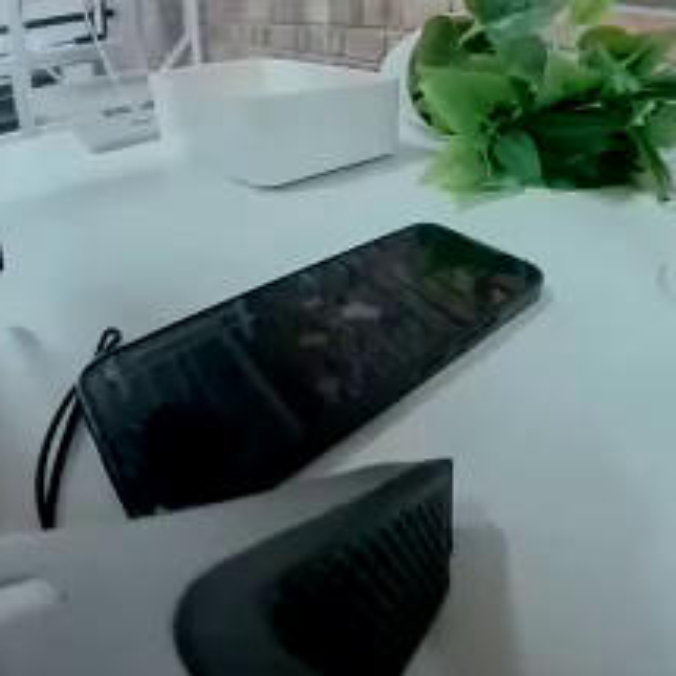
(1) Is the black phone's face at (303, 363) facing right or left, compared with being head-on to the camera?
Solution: Left.
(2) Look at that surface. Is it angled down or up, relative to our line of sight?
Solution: Up.
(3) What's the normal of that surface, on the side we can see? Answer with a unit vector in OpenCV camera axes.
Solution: x=-0.17, y=-0.74, z=-0.65
